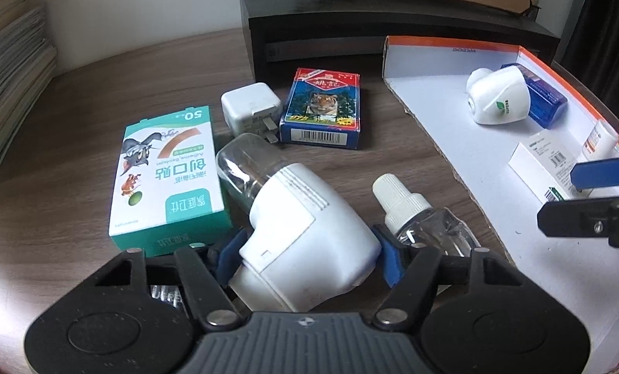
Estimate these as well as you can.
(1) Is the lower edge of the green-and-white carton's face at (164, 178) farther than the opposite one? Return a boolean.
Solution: False
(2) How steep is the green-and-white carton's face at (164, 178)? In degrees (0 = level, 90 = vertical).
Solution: 0 degrees
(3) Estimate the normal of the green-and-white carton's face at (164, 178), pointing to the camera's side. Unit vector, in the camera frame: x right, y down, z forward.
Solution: (0.02, -0.62, -0.78)
